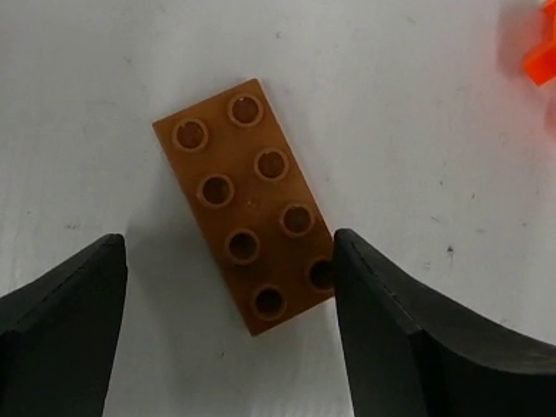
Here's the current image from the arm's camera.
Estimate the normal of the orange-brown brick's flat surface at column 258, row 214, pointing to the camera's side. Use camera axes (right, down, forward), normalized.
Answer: x=0.12, y=-0.02, z=-0.99
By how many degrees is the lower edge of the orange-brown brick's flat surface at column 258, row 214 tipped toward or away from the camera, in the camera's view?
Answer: toward by 1 deg
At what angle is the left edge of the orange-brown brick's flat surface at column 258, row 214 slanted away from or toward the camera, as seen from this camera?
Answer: toward by 5 deg
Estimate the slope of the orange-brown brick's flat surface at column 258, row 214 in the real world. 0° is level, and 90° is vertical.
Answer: 3 deg
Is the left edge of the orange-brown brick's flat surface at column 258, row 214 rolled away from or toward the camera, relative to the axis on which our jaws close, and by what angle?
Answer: toward by 4 deg
